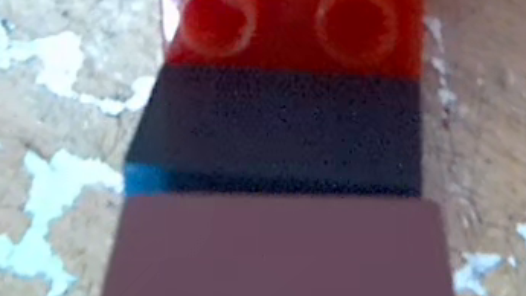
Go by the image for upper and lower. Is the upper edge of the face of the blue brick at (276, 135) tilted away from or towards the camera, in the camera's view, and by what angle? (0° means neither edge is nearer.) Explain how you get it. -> Normal (right, down, forward): (0.01, -0.79, -0.61)
Result: 53° away from the camera
